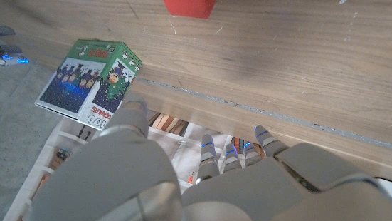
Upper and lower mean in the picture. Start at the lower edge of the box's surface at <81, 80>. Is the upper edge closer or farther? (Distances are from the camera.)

farther

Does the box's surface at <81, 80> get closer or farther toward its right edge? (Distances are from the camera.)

closer

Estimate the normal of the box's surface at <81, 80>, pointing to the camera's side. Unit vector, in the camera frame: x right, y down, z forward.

(-0.42, -0.45, -0.79)

